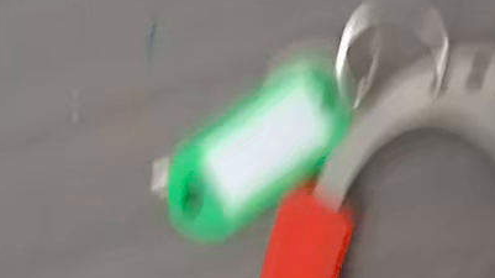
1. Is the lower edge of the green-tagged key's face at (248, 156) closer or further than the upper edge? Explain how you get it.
Normal (right, down, forward): x=-0.39, y=-0.18, z=-0.90
Result: Closer.
